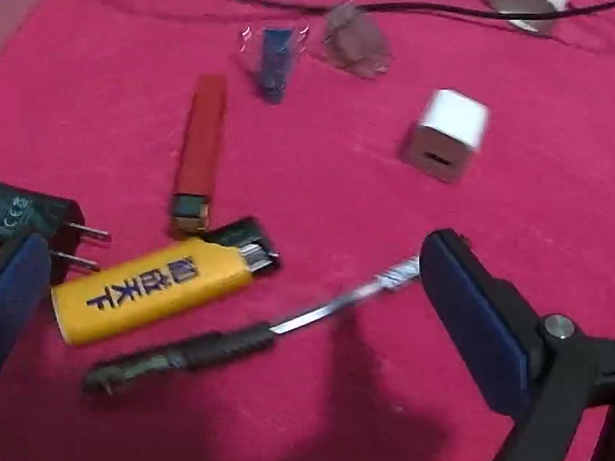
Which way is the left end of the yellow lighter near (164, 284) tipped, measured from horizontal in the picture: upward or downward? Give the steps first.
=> Ends: left (57, 324); right (269, 238)
Result: Downward.
